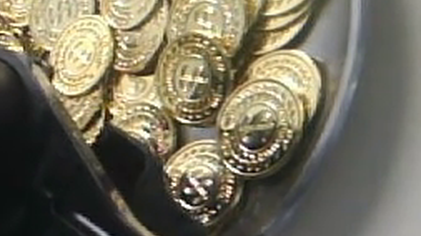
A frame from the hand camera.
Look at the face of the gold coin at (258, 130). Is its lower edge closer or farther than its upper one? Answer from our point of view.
Closer.

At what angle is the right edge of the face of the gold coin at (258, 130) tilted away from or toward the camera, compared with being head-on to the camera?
36° toward the camera.

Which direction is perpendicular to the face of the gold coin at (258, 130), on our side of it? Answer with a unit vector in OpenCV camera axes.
x=-0.62, y=-0.18, z=-0.76

